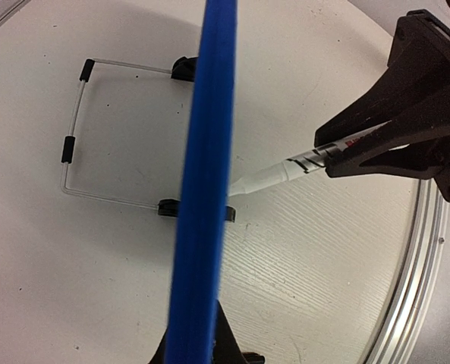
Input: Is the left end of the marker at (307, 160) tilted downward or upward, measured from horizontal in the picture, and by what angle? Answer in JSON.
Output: {"direction": "down", "degrees": 24}
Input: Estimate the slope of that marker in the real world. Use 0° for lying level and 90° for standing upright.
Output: 29°
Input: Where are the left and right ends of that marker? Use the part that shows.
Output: (228, 195) and (385, 124)
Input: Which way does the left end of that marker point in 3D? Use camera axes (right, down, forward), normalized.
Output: x=-0.90, y=0.39, z=0.17
